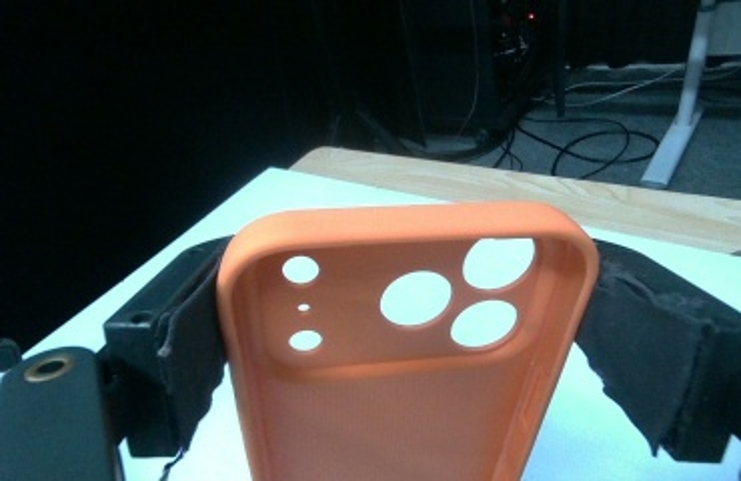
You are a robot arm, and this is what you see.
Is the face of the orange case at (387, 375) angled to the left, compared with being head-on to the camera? No
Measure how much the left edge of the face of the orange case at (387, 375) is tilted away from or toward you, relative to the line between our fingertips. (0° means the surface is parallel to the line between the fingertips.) 4 deg toward me
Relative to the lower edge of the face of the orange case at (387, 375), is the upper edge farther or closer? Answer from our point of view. Closer
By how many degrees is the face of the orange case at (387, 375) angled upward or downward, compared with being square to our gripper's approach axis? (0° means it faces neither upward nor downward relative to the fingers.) 6 deg downward
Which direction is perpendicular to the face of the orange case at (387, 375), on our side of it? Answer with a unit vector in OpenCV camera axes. [0.09, 0.40, -0.91]
